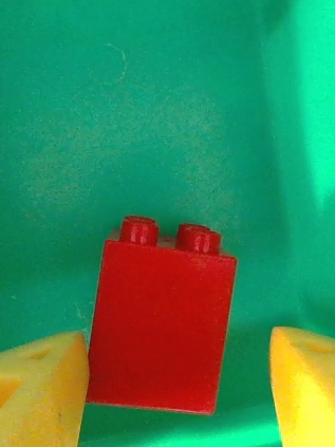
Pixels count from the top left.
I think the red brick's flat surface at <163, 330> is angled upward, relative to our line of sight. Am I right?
Nope

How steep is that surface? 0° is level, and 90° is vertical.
1 deg

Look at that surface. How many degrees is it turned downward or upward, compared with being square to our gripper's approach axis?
24 deg up

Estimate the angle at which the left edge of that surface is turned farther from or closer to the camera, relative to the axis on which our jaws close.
5 deg closer

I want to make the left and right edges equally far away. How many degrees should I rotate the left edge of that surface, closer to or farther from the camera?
Turn it 3 deg farther from the camera

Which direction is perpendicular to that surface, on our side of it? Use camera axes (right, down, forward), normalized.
[0.06, 0.08, -0.99]

